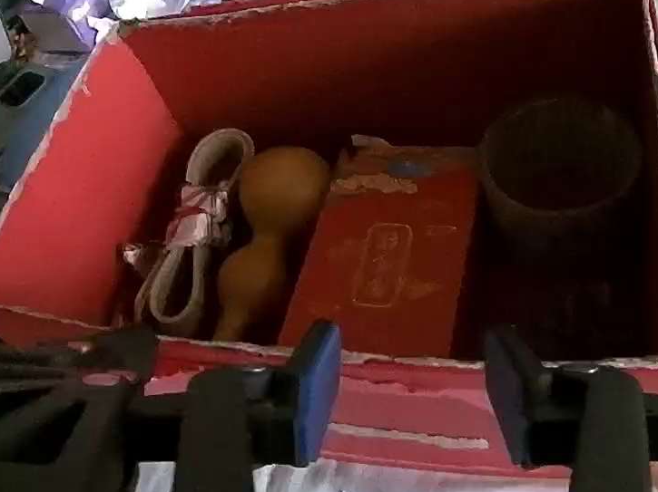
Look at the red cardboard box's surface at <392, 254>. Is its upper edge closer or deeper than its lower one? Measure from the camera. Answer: deeper
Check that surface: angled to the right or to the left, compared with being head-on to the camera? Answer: left
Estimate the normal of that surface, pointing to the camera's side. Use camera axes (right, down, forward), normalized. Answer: x=-0.29, y=-0.56, z=-0.77
